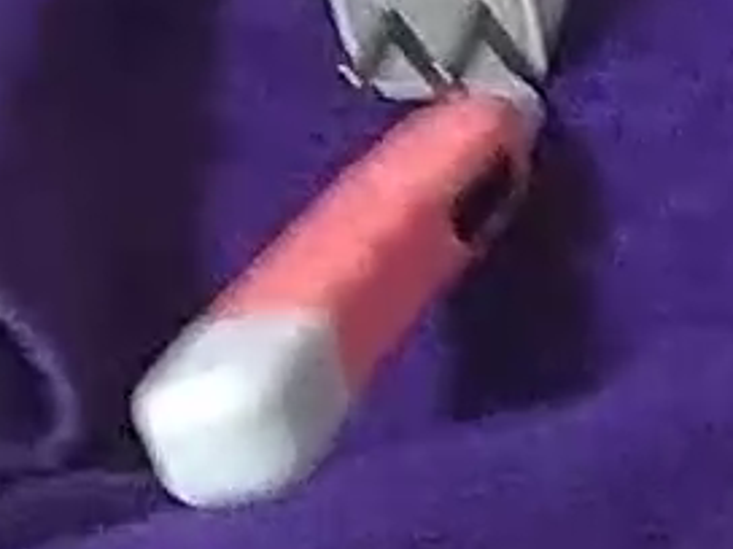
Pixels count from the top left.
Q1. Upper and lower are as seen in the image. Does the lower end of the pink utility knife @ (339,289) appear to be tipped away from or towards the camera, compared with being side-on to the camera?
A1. towards

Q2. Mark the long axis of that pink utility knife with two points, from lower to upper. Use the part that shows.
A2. (169,494) and (520,94)

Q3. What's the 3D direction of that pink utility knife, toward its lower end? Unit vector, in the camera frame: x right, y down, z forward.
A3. (-0.38, 0.43, -0.82)

